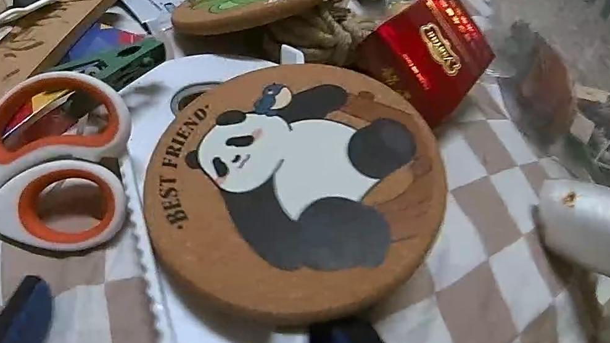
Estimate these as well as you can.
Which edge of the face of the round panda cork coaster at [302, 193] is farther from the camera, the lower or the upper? Upper.
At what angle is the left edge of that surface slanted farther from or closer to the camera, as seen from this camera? Closer by 1 degree.
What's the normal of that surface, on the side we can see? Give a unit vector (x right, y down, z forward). x=0.02, y=-0.60, z=-0.80
